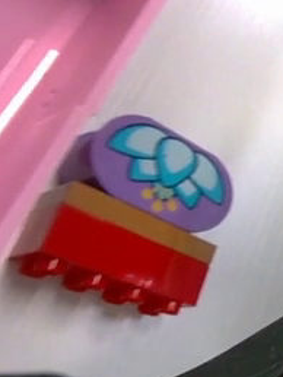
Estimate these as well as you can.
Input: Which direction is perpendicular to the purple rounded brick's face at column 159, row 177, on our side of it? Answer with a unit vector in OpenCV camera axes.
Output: x=0.45, y=-0.17, z=-0.88
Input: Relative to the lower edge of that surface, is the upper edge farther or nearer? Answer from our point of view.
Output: Farther.
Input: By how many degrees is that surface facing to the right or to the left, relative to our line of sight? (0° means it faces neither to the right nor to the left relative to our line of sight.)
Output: To the right by 29°.
